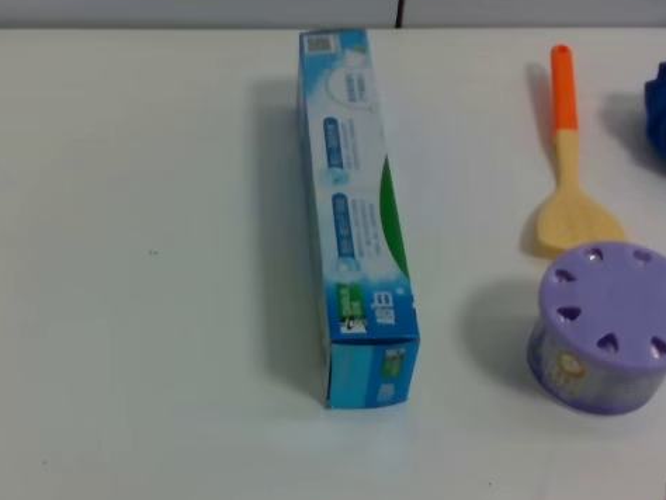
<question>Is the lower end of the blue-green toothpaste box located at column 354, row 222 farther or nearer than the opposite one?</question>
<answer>Nearer</answer>
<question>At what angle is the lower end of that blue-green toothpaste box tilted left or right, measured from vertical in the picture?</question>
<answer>8° right</answer>
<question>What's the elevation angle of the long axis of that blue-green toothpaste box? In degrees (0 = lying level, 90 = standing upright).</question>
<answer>1°</answer>
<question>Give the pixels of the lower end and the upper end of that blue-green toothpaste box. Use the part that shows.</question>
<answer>column 380, row 406 and column 329, row 28</answer>
